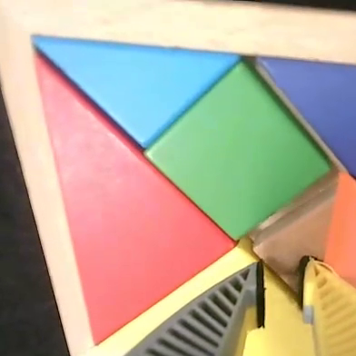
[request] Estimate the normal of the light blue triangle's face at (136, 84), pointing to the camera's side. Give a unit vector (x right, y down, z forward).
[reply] (-0.27, 0.39, -0.88)
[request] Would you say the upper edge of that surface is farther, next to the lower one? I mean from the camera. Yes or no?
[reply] no
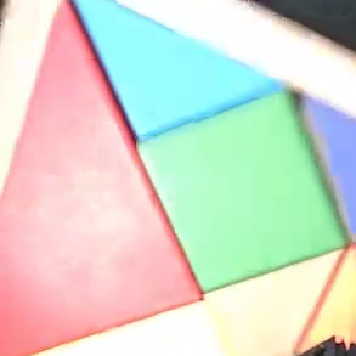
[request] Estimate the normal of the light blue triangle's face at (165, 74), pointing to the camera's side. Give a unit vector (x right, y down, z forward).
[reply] (-0.37, 0.10, -0.92)
